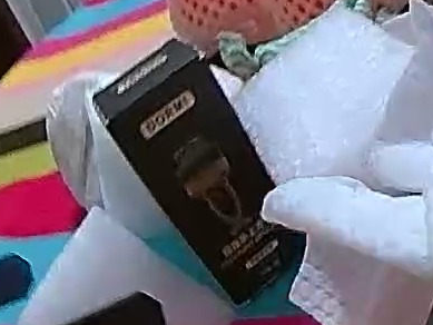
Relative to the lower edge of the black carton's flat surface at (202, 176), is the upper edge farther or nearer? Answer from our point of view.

Nearer.

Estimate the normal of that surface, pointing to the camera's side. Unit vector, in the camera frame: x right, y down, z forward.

x=0.22, y=0.30, z=-0.93

